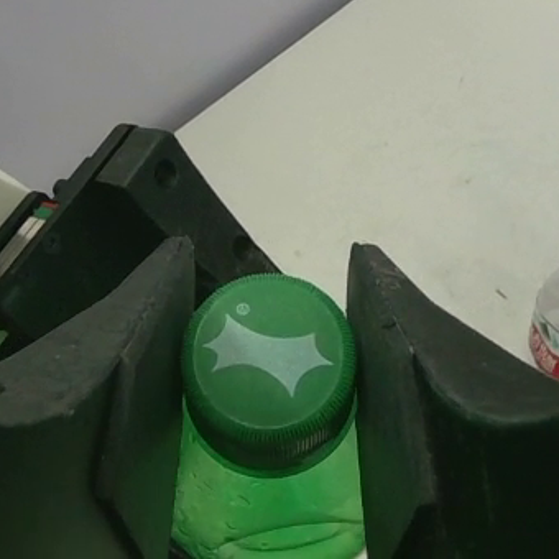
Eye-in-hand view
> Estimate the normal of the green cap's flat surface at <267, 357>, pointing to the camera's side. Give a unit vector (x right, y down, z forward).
(-0.09, -0.44, -0.89)
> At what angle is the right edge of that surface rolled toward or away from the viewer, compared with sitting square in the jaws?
5° toward the viewer
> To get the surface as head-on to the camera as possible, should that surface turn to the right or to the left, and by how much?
turn it 7° to the right
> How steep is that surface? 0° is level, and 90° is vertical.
7°
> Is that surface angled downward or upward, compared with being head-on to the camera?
upward
